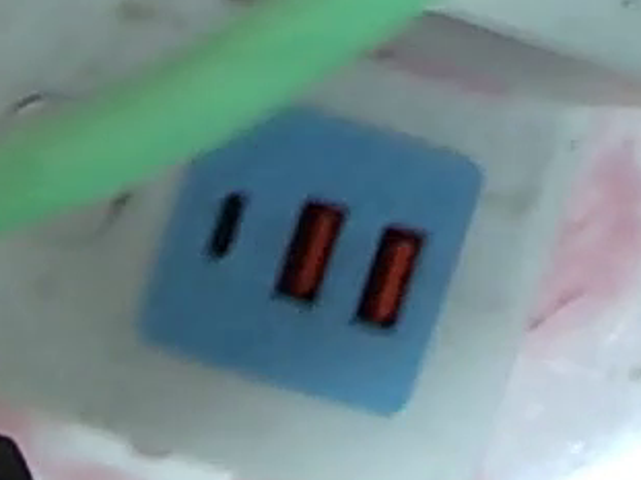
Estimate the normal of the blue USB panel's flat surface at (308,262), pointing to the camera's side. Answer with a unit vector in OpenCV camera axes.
(0.07, 0.14, -0.99)
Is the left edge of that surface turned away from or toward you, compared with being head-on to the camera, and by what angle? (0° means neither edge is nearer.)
3 deg toward me
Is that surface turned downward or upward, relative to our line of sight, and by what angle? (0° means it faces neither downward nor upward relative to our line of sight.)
9 deg downward
